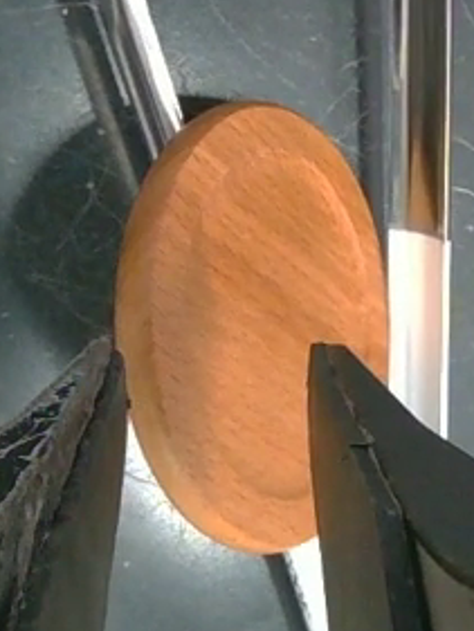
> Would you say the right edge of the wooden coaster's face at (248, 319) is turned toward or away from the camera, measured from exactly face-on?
away from the camera
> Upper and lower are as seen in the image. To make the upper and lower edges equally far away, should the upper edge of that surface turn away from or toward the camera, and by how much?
turn it 3 degrees away from the camera
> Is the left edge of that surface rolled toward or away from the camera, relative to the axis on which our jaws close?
toward the camera
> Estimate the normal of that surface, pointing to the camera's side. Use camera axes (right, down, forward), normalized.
[0.68, 0.03, -0.73]
